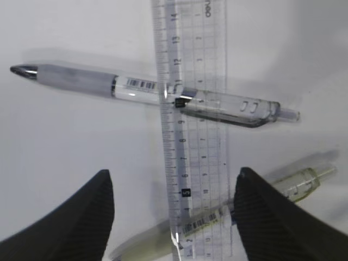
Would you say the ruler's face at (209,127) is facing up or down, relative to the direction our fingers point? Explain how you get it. Normal (right, down, forward): [-0.06, 0.27, -0.96]
Fingers: [-0.02, -0.45, 0.89]
Result: up
